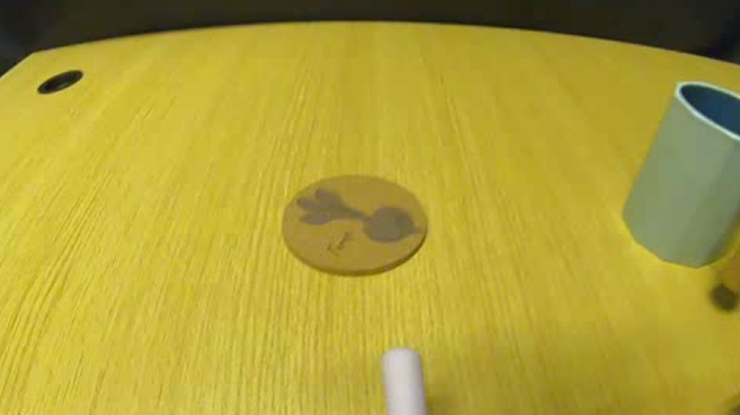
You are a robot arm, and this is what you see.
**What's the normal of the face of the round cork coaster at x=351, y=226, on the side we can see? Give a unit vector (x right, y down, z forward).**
[0.09, -0.75, -0.65]

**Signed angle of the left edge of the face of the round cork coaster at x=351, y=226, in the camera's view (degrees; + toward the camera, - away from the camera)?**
5

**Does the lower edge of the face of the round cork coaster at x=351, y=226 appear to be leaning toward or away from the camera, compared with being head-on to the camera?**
Toward

